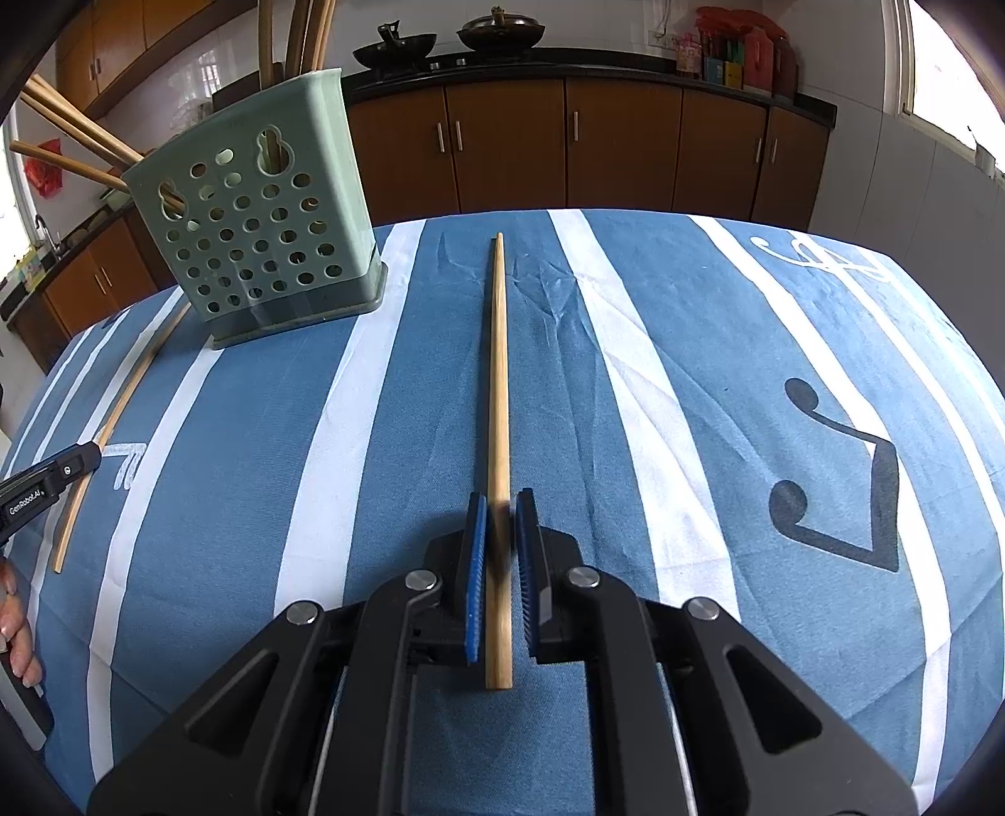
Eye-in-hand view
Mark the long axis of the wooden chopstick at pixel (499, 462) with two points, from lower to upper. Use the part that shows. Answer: (499, 689) and (499, 233)
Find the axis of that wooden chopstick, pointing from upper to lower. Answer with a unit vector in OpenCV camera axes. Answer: x=0.01, y=0.76, z=-0.65
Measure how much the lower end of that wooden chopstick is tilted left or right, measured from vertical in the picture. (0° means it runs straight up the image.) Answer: 0 deg.
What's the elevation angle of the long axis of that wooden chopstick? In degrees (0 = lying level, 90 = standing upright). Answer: 1 deg.
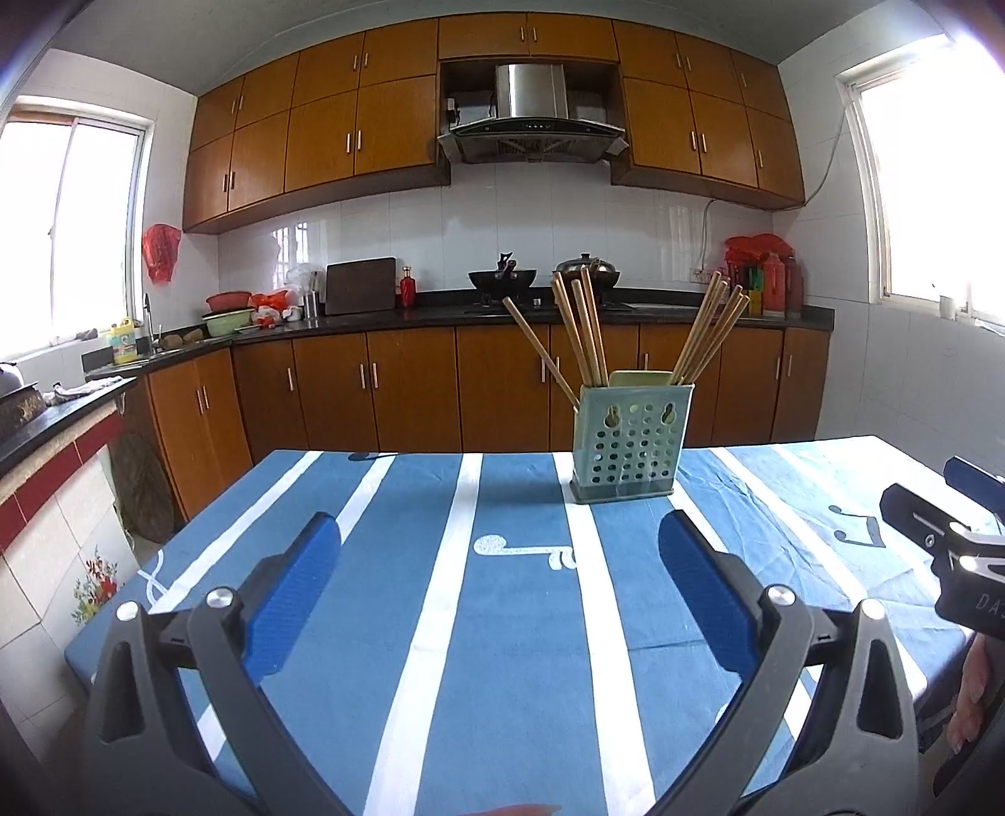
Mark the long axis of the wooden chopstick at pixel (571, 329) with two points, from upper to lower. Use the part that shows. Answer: (553, 272) and (588, 386)
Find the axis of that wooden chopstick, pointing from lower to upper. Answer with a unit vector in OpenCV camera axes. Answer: x=-0.35, y=-0.73, z=-0.59
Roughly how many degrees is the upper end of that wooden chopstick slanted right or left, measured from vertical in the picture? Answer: Left by 17 deg.
